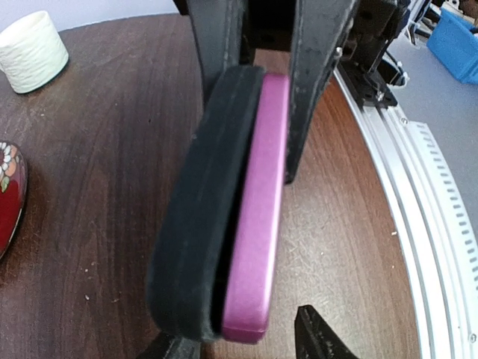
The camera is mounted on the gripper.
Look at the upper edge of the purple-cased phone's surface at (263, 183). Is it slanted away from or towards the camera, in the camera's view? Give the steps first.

Normal (right, down, forward): [0.02, -0.47, -0.88]
Result: away

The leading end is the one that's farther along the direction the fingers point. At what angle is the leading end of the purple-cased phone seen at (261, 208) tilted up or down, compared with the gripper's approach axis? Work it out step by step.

Ends: upper (275, 74); lower (242, 342)
Axis, lower to upper (right, down, forward): [0.15, -0.88, 0.46]
Fingers: [0.03, -0.38, 0.92]
Result: up by 39 degrees

